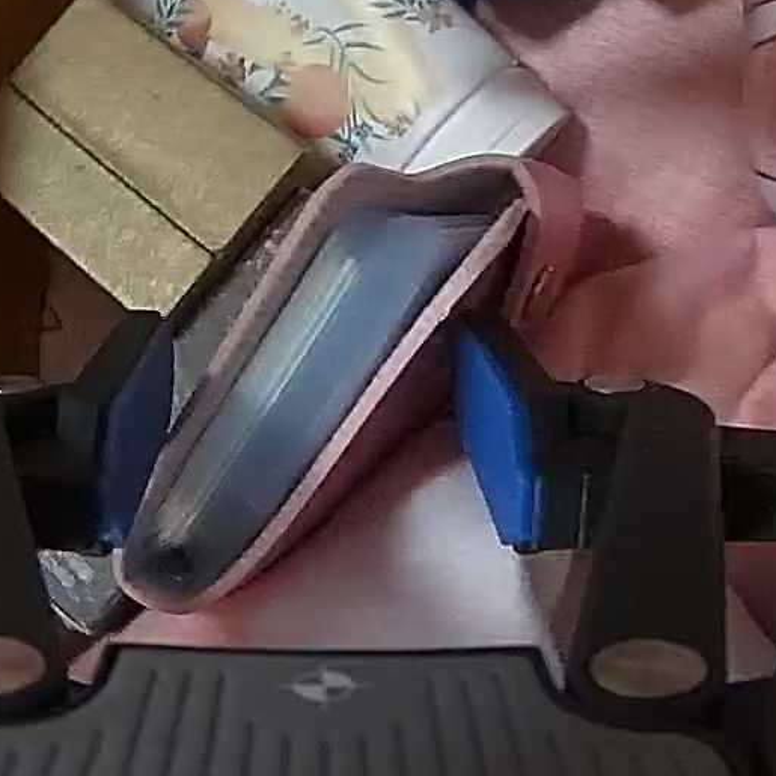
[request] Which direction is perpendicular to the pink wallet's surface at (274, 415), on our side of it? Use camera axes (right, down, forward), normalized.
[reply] [-0.15, 0.18, -0.97]
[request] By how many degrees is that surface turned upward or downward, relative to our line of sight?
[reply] 12° down
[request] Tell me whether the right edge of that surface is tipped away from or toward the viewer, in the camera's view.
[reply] toward
